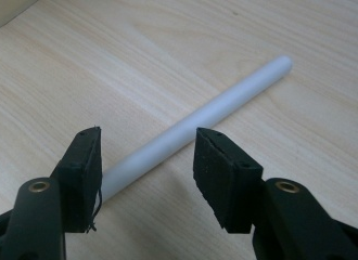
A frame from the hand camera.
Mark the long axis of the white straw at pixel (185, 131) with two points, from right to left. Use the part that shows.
(290, 59) and (97, 191)
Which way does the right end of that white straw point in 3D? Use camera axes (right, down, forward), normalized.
[0.74, -0.52, 0.43]
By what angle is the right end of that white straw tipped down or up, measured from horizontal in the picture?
34 deg up
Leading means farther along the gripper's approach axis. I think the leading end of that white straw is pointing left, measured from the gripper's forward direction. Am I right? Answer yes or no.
no
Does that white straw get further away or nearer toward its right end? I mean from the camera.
further away
